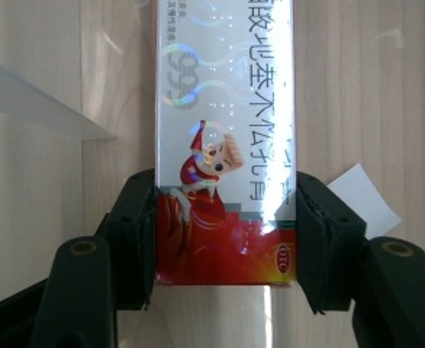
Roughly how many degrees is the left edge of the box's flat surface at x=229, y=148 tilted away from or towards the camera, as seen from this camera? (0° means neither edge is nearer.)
5° towards
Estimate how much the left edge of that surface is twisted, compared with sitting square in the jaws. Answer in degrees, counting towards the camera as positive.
-2
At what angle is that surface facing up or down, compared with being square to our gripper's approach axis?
20° up
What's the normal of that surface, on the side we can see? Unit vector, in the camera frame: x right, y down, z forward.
[0.03, -0.05, -1.00]
